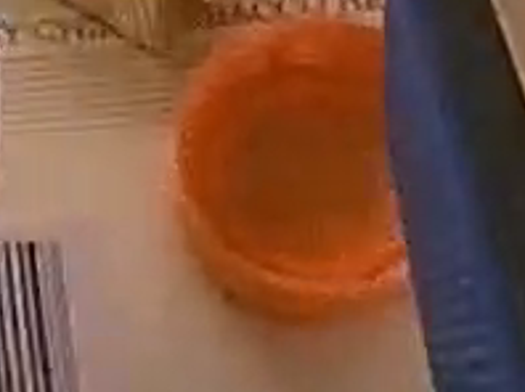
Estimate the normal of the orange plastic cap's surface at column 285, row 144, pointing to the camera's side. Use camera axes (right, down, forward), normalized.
(0.31, 0.05, -0.95)

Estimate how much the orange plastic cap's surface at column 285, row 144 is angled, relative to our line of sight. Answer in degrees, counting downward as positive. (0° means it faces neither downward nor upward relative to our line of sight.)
1

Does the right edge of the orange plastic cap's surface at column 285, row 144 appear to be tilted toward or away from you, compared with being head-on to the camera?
Away from me.

